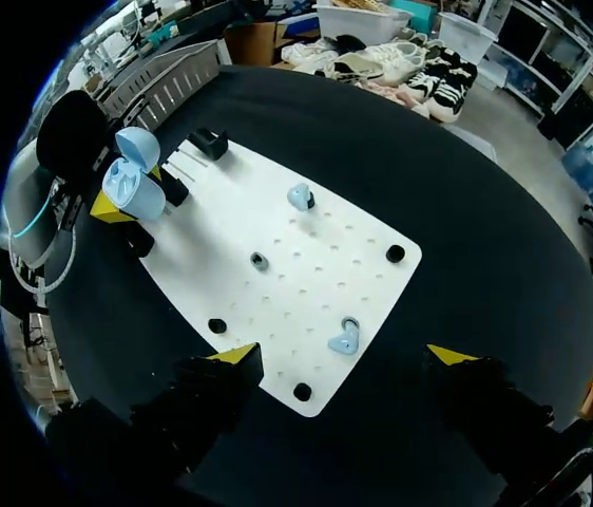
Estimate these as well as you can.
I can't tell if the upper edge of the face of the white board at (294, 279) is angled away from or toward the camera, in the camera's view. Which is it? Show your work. Normal (right, down, forward): [-0.17, -0.28, -0.95]
Result: Away
